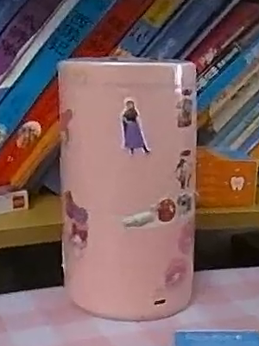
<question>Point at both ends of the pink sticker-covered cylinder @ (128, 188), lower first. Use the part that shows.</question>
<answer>(126, 321) and (127, 57)</answer>
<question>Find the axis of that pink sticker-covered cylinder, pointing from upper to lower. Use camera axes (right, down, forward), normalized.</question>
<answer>x=-0.01, y=0.98, z=0.21</answer>
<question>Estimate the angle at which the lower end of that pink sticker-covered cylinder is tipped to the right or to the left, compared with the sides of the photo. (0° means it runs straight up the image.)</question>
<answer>0 degrees.</answer>
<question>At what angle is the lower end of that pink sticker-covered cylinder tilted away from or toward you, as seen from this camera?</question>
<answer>Away from me by 14 degrees.</answer>
